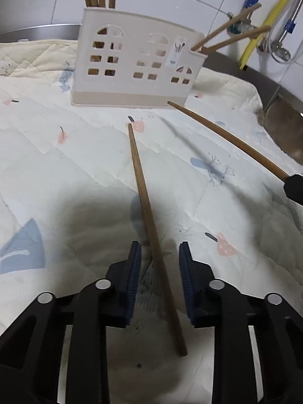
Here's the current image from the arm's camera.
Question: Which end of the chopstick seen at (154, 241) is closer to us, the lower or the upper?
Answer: Lower

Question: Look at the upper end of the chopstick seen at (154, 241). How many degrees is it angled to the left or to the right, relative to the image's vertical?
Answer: 13° left

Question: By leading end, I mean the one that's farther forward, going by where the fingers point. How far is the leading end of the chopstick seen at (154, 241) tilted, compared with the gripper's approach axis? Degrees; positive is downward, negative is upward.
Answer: -41

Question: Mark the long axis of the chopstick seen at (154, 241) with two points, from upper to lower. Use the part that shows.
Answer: (129, 123) and (182, 356)

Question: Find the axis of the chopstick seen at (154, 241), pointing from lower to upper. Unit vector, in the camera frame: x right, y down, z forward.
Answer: [-0.20, -0.82, 0.54]

